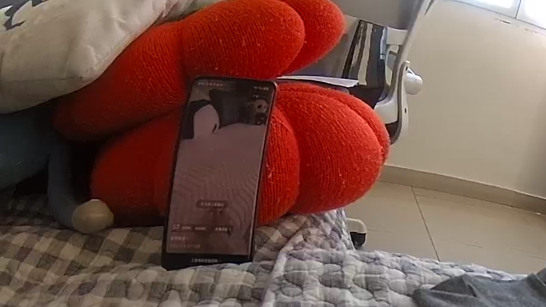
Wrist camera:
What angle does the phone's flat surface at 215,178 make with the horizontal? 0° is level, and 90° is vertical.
63 degrees
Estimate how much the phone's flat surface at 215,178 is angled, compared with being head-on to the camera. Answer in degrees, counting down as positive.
-12
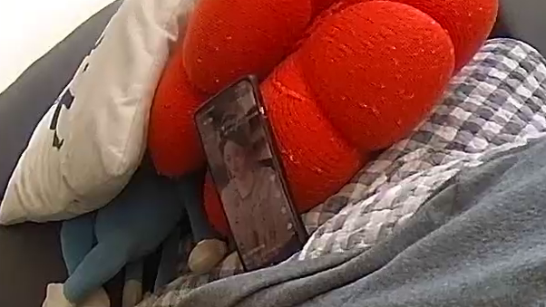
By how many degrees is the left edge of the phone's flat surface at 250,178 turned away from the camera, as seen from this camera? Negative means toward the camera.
39
